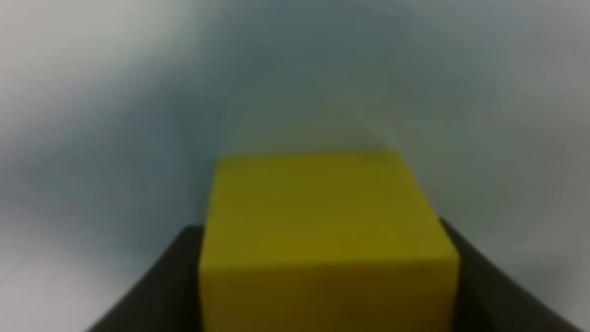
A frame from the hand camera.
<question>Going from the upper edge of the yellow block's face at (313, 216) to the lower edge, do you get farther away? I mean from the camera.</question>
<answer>no</answer>
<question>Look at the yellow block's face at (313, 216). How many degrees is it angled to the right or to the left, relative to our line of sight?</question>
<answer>2° to the right</answer>
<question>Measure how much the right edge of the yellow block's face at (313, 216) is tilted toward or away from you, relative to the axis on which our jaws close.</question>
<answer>1° toward me</answer>
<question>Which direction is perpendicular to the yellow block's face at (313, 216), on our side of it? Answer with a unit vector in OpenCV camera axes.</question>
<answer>(0.01, -0.83, -0.55)</answer>
